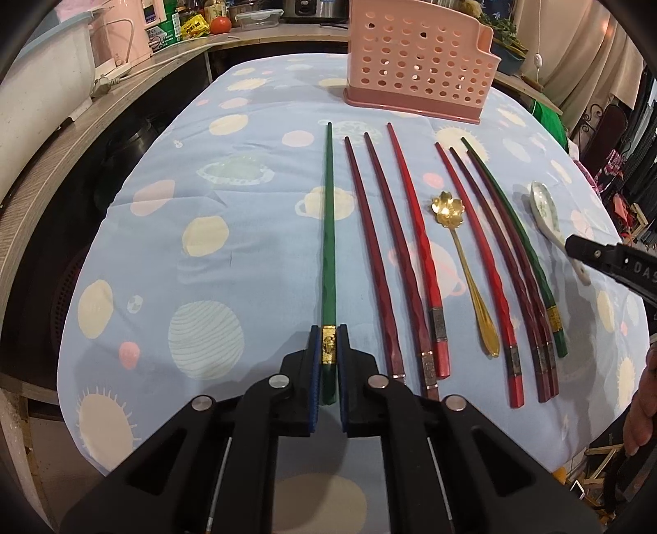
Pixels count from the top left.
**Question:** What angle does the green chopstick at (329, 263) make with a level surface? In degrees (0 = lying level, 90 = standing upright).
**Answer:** 1 deg

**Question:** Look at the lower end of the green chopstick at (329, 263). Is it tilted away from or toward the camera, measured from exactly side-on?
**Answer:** toward the camera

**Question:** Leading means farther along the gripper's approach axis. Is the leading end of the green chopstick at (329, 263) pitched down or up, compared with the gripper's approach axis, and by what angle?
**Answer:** 45 deg up

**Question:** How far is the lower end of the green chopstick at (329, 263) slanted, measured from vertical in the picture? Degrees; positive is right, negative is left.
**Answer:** 0

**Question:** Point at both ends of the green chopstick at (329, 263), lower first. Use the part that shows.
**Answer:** (329, 404) and (328, 122)

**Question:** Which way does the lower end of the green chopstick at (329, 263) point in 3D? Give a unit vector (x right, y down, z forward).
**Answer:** [0.00, 0.87, -0.50]

